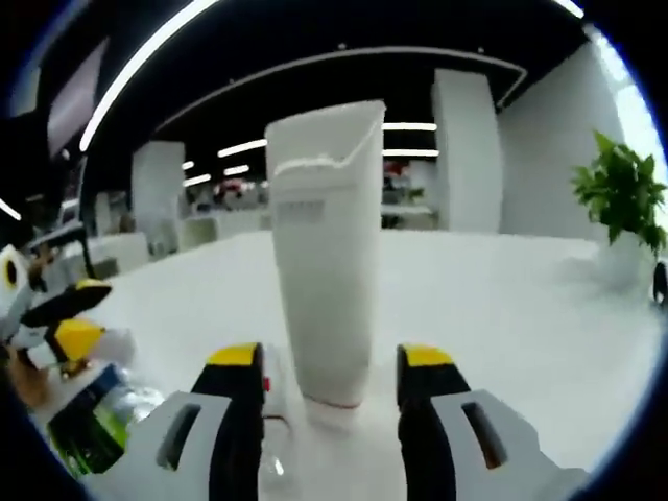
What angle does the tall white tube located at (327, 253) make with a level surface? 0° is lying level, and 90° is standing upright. 88 degrees.
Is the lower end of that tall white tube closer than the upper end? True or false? False.
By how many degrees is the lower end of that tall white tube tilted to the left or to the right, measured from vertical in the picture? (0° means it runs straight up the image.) Right by 1 degree.
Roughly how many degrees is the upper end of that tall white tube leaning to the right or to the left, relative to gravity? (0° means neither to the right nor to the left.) Right by 2 degrees.
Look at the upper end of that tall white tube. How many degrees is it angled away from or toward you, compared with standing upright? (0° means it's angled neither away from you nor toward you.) 0 degrees.
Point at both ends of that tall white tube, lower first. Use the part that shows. (330, 408) and (327, 98)
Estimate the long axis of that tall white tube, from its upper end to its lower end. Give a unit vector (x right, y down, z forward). x=0.00, y=0.97, z=0.26
